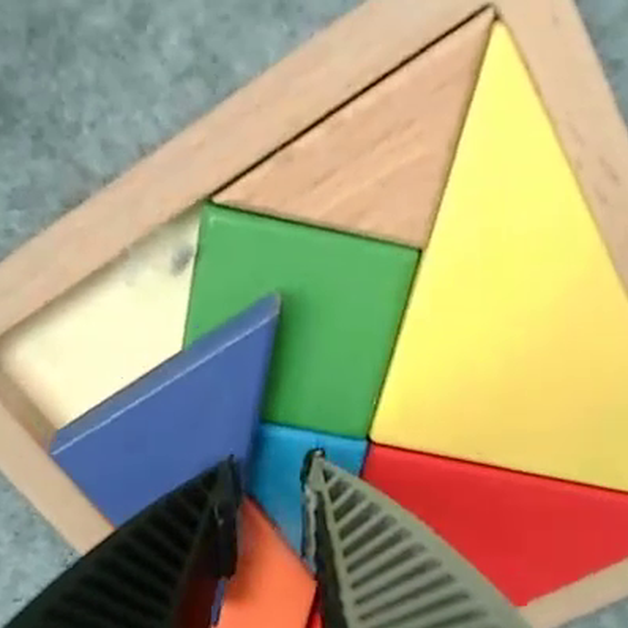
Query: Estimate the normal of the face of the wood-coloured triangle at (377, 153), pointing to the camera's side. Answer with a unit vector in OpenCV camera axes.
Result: (0.03, 0.32, -0.95)
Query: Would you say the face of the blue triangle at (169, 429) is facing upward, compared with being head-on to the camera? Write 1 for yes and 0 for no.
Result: 0
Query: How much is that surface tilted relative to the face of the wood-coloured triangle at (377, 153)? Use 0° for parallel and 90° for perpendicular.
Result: 9°.
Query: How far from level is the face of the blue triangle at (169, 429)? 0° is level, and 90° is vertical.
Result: 9°.
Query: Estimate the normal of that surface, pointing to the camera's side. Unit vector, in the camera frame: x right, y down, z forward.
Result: (-0.05, 0.45, -0.89)
